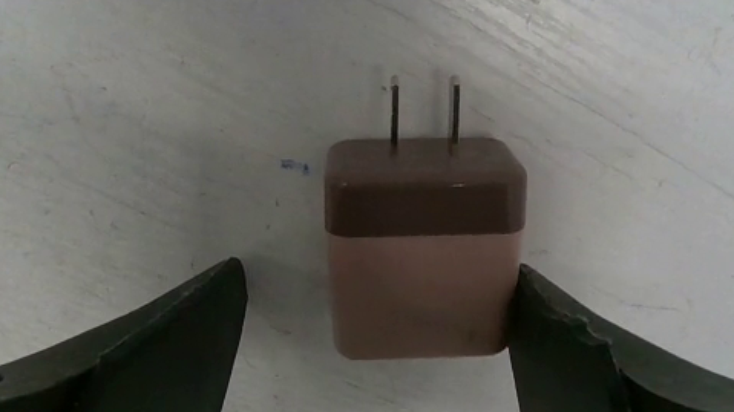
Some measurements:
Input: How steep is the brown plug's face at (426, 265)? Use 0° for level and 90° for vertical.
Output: 1°
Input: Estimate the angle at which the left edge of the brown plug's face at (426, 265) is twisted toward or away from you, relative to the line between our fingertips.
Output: toward by 3°
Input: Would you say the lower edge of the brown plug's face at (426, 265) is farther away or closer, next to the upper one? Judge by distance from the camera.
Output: farther away
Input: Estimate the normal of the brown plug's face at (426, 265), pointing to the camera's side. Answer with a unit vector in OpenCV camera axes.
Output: [0.00, 0.37, -0.93]
